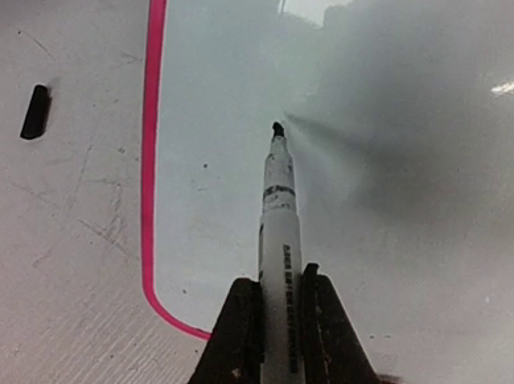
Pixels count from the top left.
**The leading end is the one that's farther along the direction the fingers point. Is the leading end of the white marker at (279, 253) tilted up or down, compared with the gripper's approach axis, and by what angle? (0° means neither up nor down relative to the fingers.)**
2 degrees up

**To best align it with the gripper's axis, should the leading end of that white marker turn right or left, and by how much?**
0 degrees

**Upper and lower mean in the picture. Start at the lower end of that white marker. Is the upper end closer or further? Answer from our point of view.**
further

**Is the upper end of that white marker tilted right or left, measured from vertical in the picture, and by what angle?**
1 degree left

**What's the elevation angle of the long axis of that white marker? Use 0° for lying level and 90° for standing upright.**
28 degrees

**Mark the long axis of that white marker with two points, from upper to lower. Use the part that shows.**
(278, 123) and (281, 383)

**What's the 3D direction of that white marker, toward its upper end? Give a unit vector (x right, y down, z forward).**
[0.03, -0.69, 0.73]

